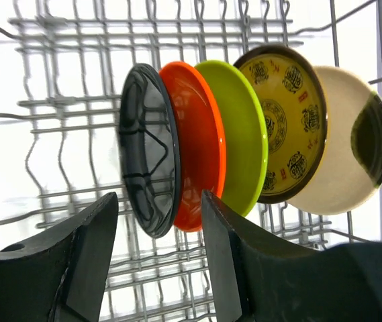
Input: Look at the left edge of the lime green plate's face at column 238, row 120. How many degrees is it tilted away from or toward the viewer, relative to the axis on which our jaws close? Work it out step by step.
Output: Normal (right, down, forward): (-0.80, 0.03, -0.60)
Line between the fingertips: (1.00, -0.01, 0.08)
Result: away by 58°
